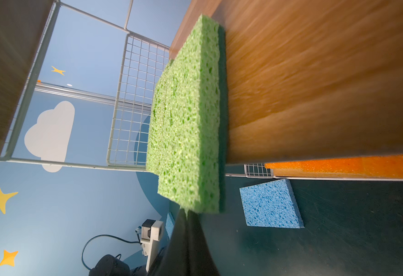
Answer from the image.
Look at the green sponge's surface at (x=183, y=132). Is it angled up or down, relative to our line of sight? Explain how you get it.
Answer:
Normal (right, down, forward): [-0.86, -0.10, -0.50]
Result: Up
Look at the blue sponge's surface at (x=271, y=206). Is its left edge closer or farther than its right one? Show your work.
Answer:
Normal (right, down, forward): [-0.85, -0.10, -0.51]
Result: Farther
